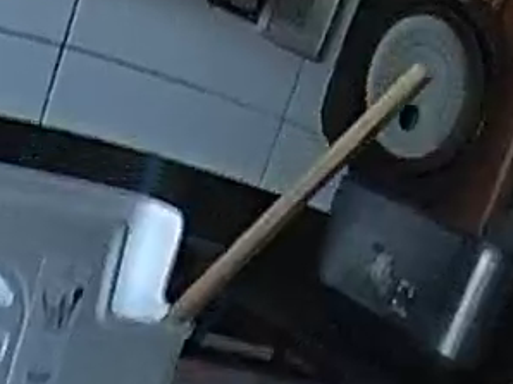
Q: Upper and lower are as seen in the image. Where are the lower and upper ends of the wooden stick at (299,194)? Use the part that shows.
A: (173,324) and (425,69)
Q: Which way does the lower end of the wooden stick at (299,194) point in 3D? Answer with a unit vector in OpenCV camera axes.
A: x=-0.64, y=0.71, z=0.29
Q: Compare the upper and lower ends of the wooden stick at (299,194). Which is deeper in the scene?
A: lower
